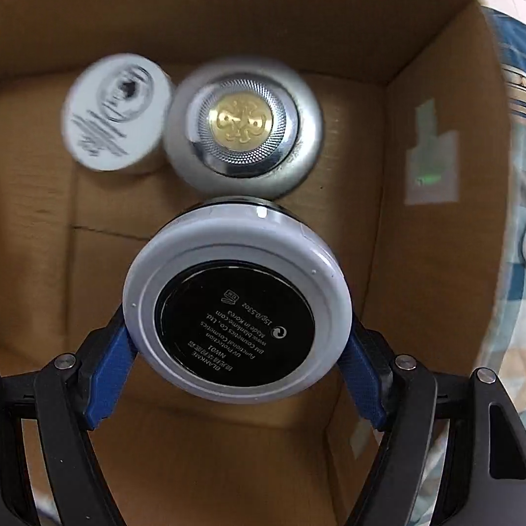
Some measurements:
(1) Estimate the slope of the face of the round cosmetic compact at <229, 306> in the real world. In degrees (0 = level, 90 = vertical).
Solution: 11 degrees
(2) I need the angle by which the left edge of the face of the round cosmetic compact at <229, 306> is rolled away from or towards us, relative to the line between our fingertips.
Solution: 6 degrees away from us
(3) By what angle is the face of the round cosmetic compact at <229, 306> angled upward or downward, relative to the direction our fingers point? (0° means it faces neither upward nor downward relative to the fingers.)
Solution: 2 degrees upward
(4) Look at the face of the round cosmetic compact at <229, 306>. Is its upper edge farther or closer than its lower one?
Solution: Closer
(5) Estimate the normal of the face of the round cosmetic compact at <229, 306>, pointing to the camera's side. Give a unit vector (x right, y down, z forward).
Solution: (-0.01, 0.36, -0.93)
